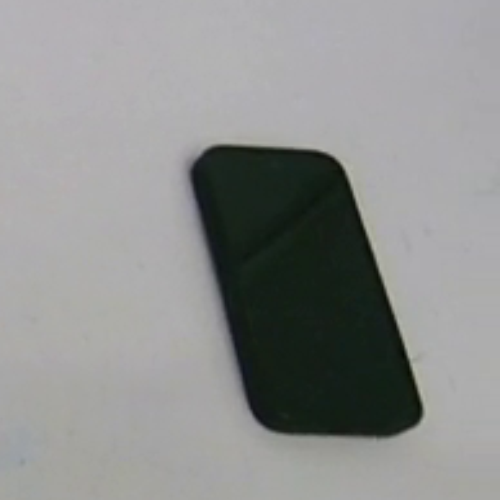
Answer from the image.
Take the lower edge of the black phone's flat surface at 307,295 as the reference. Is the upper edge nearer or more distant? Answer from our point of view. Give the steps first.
Normal (right, down, forward): (0.50, -0.51, -0.70)
Result: More distant

